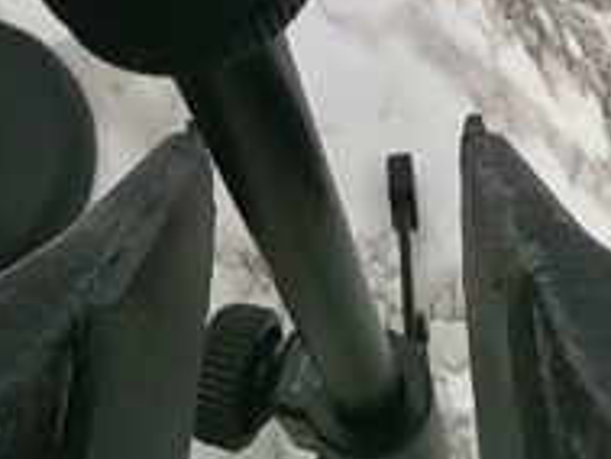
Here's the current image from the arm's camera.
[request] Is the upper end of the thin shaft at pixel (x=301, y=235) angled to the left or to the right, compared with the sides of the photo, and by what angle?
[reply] 21° left
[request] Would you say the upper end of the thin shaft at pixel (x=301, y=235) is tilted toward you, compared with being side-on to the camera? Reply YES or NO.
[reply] YES
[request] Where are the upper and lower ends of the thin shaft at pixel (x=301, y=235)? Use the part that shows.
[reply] (x=234, y=58) and (x=372, y=418)
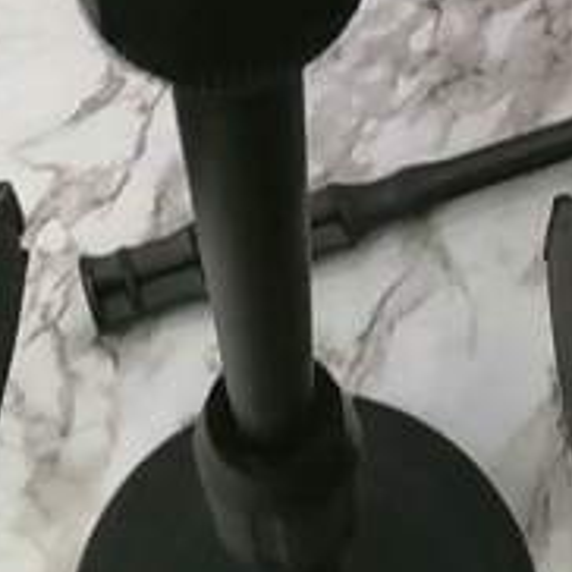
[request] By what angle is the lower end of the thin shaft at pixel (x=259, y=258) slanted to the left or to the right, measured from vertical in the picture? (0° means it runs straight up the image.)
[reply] 5° right
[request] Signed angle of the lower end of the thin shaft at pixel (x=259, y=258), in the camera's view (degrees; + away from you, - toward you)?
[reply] 64
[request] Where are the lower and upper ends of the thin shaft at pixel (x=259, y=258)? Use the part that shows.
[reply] (x=277, y=444) and (x=243, y=78)
